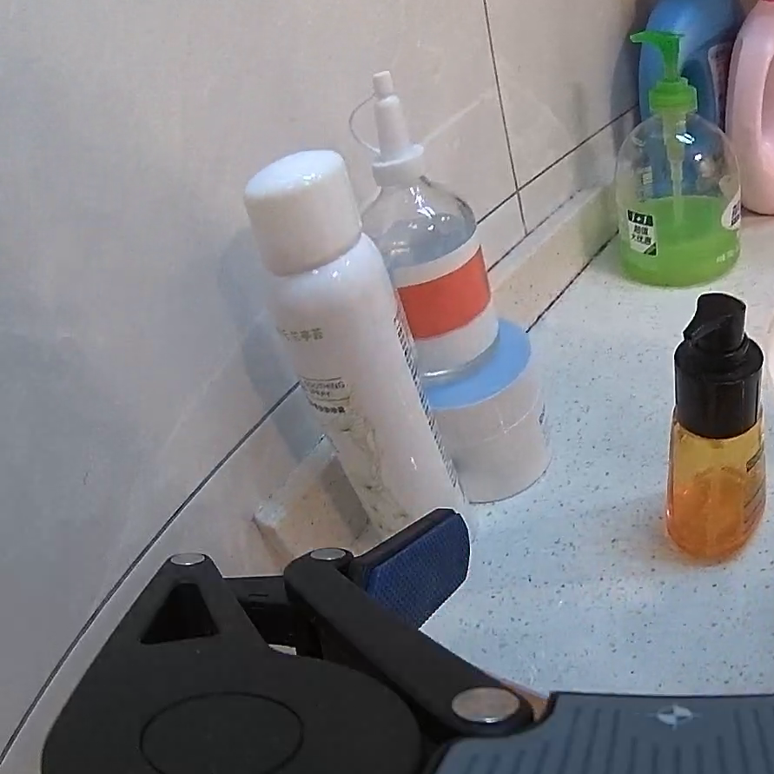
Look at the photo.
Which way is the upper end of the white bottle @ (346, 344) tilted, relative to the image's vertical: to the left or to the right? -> to the left
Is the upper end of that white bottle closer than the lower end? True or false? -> true
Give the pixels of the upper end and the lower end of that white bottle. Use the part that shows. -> (288, 156) and (423, 527)
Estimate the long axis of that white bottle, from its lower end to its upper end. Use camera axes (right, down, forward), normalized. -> (-0.31, -0.80, -0.52)
